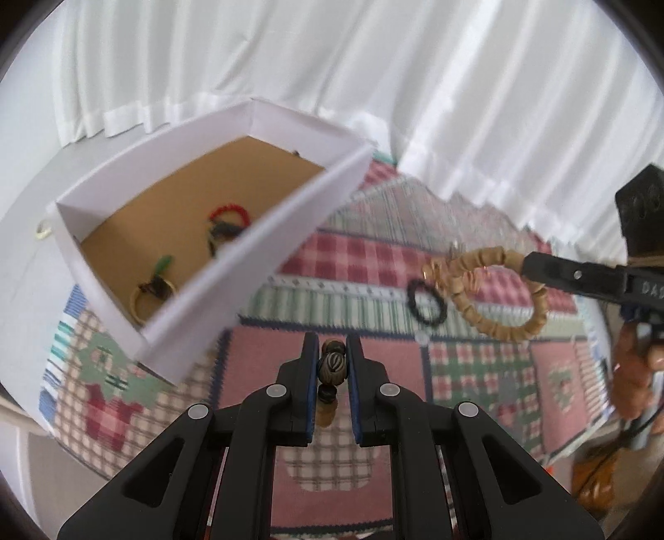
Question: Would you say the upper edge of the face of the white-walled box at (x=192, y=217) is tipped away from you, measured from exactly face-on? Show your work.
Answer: Normal (right, down, forward): [0.24, -0.58, -0.78]
Result: yep

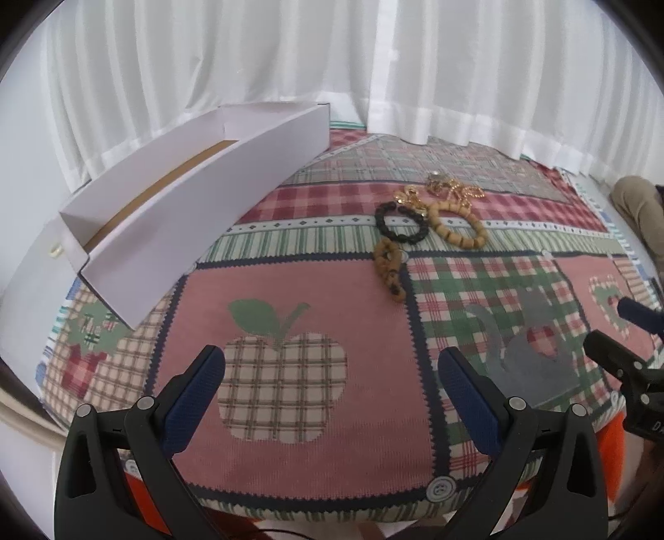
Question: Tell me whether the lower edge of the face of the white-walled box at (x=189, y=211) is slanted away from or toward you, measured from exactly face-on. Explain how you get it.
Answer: Normal (right, down, forward): [0.90, 0.33, -0.30]
Result: away

